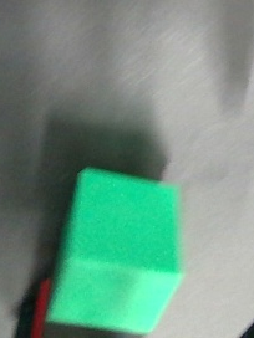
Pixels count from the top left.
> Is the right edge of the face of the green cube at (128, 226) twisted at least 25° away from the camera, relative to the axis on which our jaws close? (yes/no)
No
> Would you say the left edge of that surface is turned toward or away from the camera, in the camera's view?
Toward
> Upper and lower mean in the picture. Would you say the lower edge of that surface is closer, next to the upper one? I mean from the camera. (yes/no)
Yes
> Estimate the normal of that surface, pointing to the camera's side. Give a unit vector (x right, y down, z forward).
x=0.21, y=-0.67, z=-0.71
